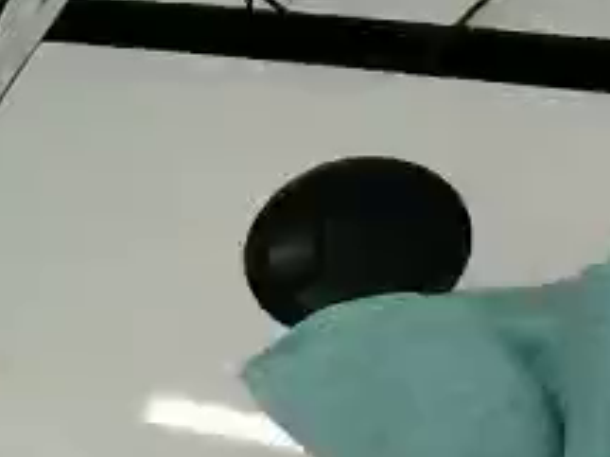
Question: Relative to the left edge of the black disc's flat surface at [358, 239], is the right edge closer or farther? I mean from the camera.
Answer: closer

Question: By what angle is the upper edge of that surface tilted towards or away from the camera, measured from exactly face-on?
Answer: away by 41 degrees

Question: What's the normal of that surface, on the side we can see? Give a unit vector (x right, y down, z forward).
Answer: (-0.32, -0.63, -0.70)

